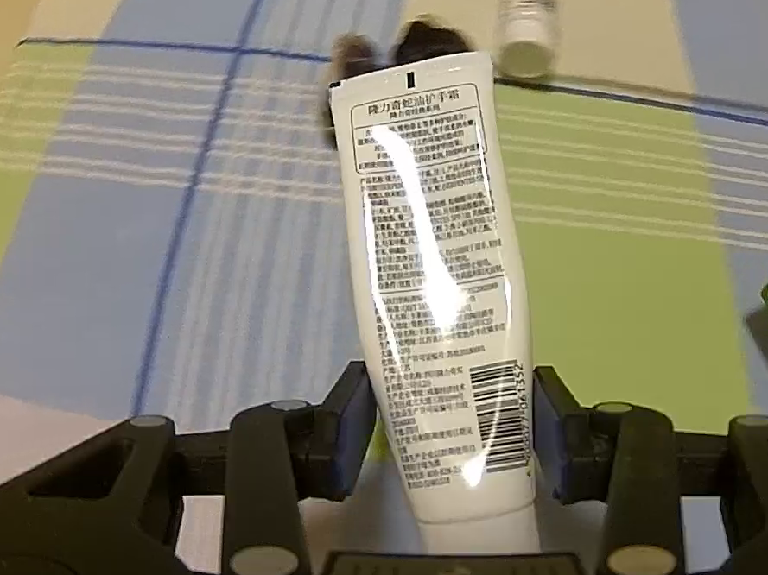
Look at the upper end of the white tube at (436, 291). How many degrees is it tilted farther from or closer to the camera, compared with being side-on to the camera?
12 degrees farther from the camera
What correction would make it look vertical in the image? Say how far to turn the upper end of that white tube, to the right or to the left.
turn it 9 degrees to the right
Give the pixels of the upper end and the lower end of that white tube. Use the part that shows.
(401, 61) and (474, 520)
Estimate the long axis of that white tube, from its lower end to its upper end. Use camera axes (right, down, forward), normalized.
[-0.13, -0.97, 0.20]
